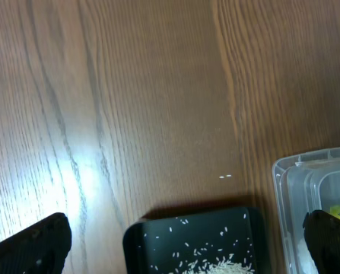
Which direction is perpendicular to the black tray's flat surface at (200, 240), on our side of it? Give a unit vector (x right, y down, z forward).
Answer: (-0.02, 0.00, -1.00)
